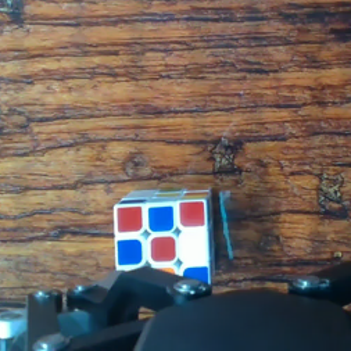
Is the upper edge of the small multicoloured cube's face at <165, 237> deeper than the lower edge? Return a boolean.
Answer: False
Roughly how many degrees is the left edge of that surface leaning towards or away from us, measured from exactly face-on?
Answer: 7° away from us
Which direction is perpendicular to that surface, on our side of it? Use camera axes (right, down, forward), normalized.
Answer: x=-0.10, y=0.12, z=-0.99
